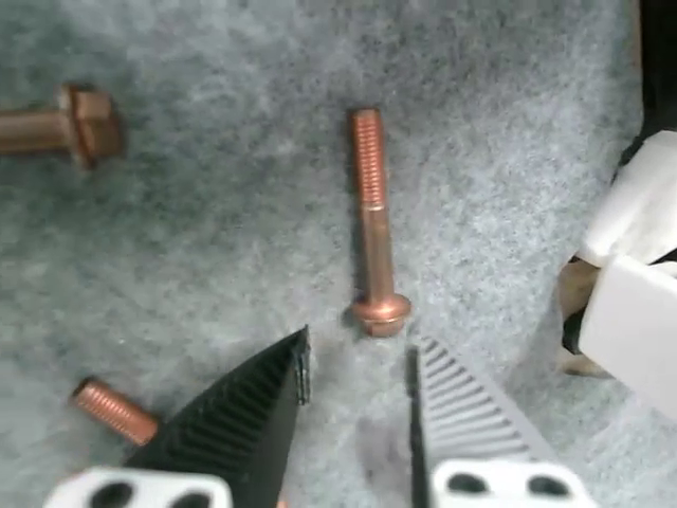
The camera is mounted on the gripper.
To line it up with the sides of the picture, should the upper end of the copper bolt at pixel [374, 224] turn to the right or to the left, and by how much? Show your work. Ends: upper [364, 108]; lower [383, 336]
Result: turn it to the right by 5 degrees
